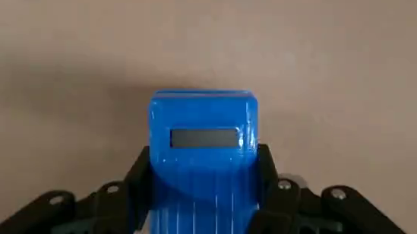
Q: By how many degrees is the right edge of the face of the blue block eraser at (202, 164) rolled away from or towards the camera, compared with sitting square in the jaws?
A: away by 5°
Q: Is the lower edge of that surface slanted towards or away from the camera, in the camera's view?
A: away
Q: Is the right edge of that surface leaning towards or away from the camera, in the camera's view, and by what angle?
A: away by 1°
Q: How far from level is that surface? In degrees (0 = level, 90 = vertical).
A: 4°
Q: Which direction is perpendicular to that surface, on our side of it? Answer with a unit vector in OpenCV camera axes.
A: x=0.03, y=0.20, z=-0.98
